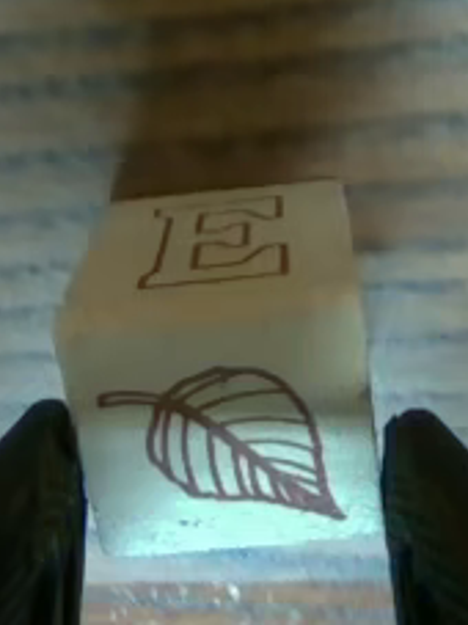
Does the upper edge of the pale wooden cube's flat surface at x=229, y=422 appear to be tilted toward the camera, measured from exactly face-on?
yes
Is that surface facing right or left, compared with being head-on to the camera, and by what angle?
left by 1 deg
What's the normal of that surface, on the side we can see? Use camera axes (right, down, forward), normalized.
(-0.01, 0.47, -0.88)
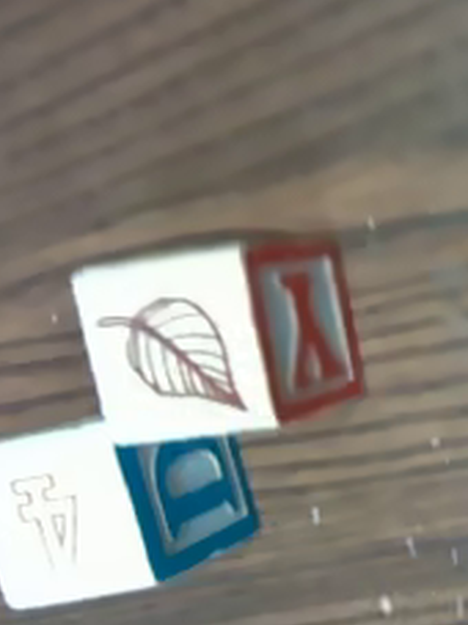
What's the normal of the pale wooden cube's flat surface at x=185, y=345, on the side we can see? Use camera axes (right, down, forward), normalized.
(-0.57, 0.09, -0.82)
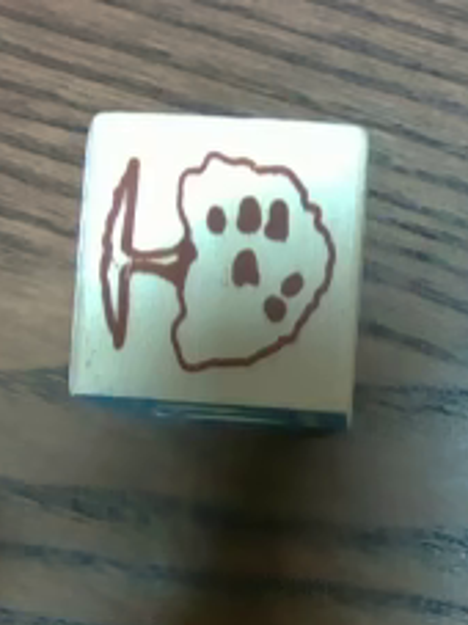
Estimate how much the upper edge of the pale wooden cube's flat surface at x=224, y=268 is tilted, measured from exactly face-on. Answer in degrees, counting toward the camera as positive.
-14
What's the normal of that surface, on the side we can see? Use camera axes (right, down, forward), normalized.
(-0.14, -0.19, -0.97)
